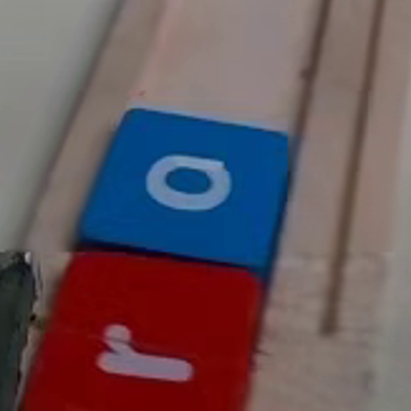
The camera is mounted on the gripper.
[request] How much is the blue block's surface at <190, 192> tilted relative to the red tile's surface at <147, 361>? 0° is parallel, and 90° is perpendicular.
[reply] 1°
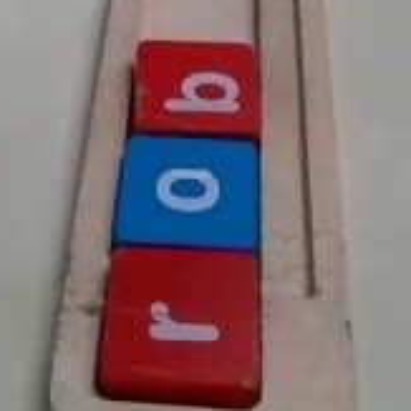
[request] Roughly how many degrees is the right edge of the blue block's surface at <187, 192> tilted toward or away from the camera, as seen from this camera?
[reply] away from the camera by 4°
